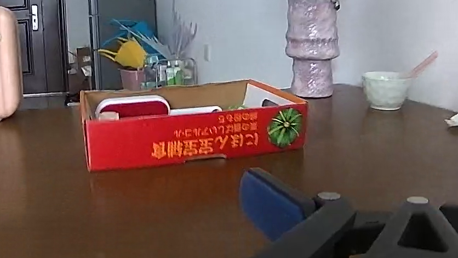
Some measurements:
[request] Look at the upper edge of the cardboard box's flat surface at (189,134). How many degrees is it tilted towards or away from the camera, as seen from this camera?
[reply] towards by 19°
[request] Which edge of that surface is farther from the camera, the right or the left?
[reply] right
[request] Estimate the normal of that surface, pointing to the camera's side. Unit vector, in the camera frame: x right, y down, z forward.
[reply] (0.35, 0.30, -0.89)
